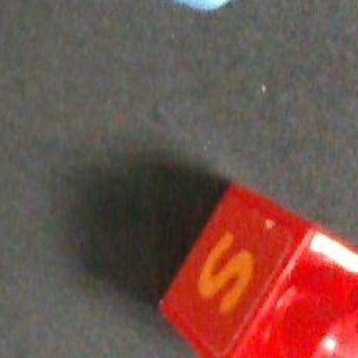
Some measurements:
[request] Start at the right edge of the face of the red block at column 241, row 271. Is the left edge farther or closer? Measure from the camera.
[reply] Farther.
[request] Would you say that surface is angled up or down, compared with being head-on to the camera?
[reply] Up.
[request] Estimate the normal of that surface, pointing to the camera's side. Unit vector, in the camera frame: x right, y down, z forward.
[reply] [-0.81, -0.47, -0.36]
